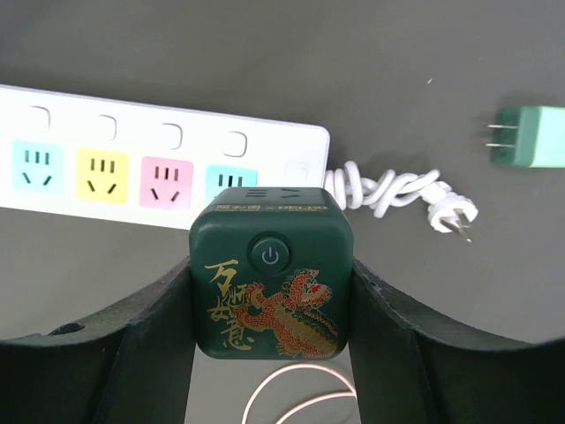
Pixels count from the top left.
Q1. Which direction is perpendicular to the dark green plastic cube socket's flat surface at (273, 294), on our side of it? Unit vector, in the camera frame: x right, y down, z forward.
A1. x=0.01, y=0.20, z=-0.98

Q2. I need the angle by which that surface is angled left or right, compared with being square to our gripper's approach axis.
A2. 0 deg.

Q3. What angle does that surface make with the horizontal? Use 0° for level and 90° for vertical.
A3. 3 deg.

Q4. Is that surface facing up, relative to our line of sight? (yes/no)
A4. No.

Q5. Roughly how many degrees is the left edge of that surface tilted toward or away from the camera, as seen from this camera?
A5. 1 deg away from the camera.

